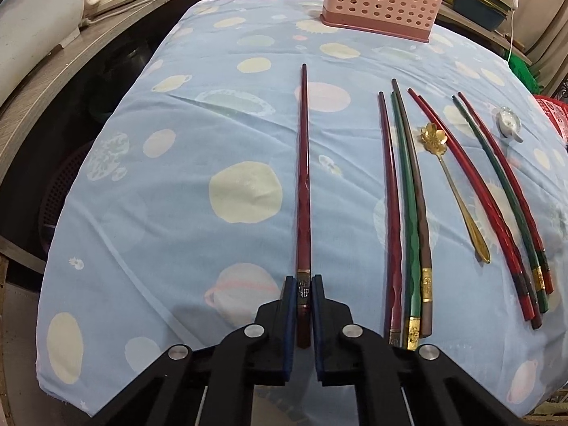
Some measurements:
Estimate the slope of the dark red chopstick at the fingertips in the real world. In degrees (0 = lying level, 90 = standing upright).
1 degree.
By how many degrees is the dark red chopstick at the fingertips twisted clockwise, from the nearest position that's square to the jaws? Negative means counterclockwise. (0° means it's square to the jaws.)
0
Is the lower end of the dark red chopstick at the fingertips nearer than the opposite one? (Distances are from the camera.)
Yes.
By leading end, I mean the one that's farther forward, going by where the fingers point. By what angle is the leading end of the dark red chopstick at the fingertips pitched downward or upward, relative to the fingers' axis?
Up by 48 degrees.
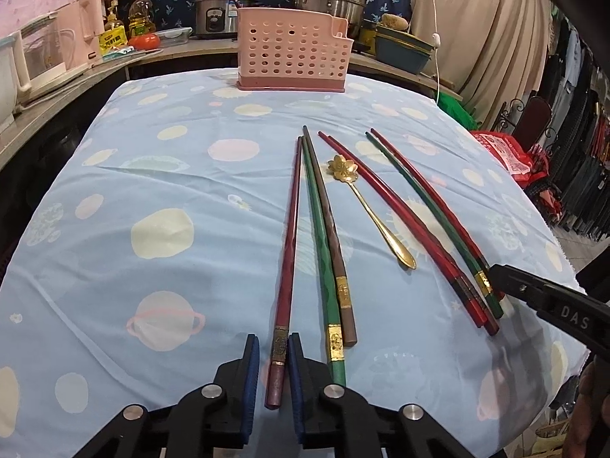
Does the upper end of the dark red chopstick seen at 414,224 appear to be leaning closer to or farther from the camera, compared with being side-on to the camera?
Farther.
